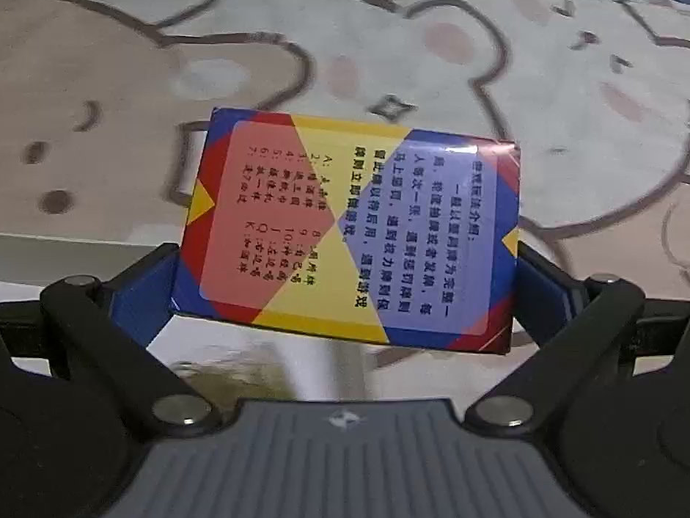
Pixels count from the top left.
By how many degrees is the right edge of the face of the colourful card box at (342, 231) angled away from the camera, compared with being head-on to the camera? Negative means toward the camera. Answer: 0
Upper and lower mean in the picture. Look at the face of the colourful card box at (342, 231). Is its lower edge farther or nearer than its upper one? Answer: nearer
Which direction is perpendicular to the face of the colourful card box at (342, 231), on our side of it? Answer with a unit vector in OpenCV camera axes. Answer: [0.00, -0.16, -0.99]
